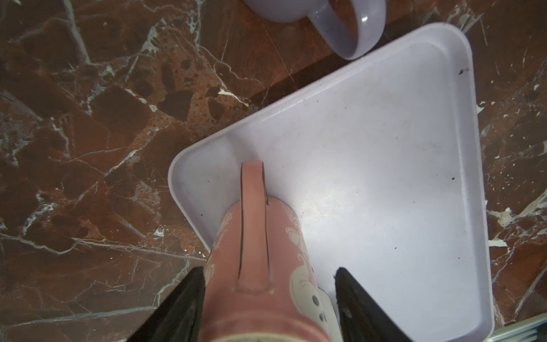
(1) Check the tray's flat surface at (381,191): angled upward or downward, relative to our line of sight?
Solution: Downward
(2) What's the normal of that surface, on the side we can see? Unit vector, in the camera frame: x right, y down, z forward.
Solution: x=0.03, y=0.34, z=-0.94
